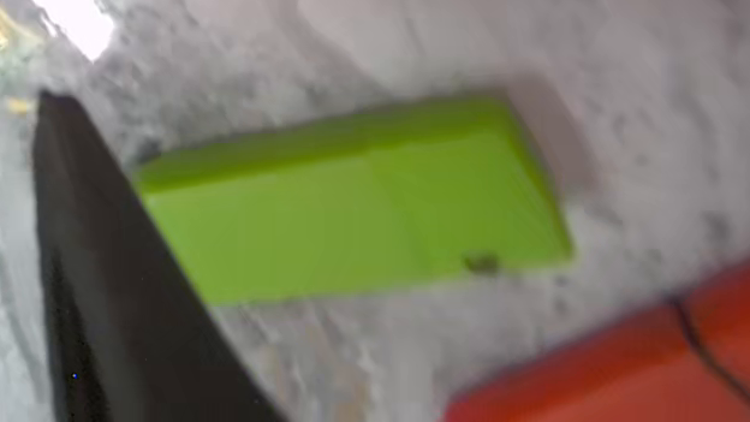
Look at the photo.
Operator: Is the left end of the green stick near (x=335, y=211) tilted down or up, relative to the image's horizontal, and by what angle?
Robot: 11° down
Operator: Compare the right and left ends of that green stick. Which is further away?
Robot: left
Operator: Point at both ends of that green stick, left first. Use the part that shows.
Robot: (x=149, y=248) and (x=546, y=168)
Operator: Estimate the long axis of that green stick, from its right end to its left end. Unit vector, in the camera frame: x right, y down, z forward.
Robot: x=-0.93, y=0.29, z=0.23
